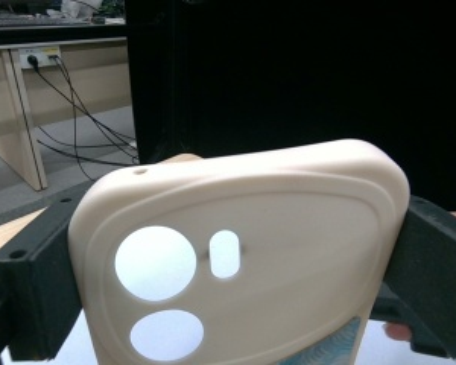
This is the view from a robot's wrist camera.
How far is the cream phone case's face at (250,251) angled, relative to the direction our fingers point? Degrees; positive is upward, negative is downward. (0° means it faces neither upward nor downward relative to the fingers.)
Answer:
-4
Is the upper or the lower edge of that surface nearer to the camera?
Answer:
upper
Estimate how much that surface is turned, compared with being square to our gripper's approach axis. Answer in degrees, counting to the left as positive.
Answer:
-7
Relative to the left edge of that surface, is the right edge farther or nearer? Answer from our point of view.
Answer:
farther
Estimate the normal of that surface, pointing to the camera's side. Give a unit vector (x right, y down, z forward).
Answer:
x=0.18, y=0.37, z=-0.91
